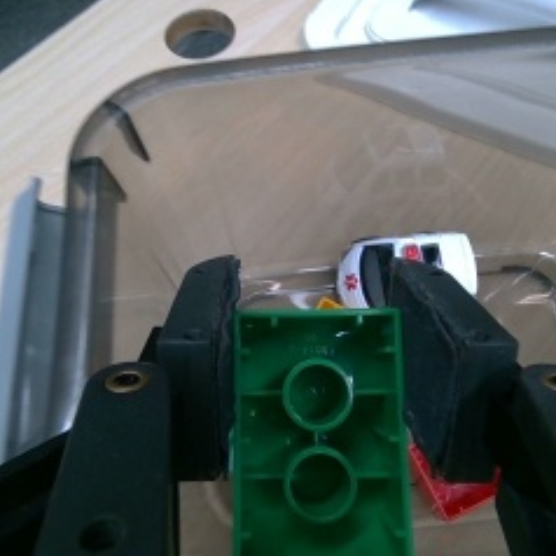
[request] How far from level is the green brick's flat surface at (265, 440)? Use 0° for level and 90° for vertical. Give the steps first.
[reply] Normal (right, down, forward): (0.05, -0.37, -0.93)
Up: (-0.03, -0.41, -0.91)
Result: 5 degrees
